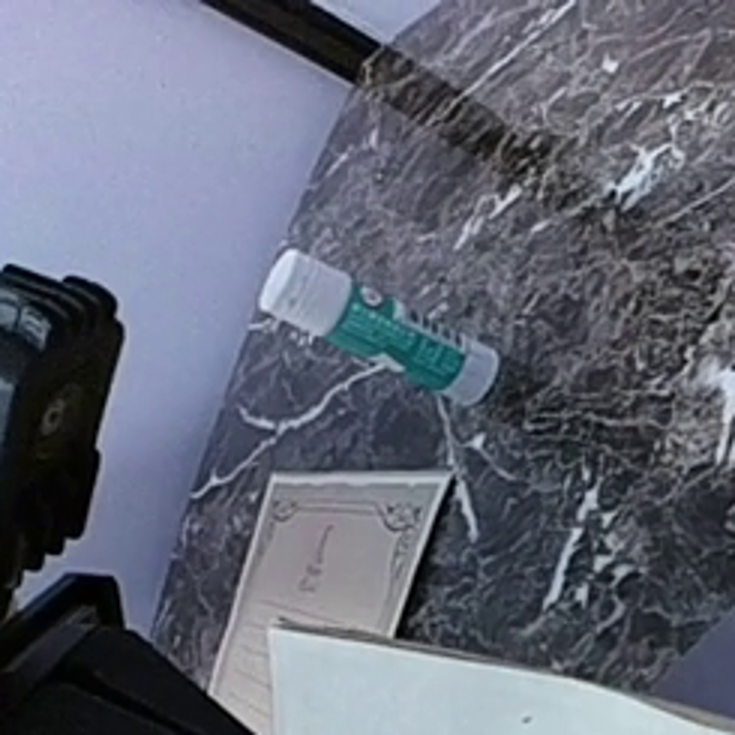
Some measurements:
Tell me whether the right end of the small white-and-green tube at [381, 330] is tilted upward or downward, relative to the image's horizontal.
Downward

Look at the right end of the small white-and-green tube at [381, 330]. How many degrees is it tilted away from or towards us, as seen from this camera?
21 degrees away from us

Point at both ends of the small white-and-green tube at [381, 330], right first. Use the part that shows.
[492, 385] and [269, 276]

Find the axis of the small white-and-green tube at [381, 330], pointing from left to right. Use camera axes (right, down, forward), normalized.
[0.84, 0.40, 0.37]

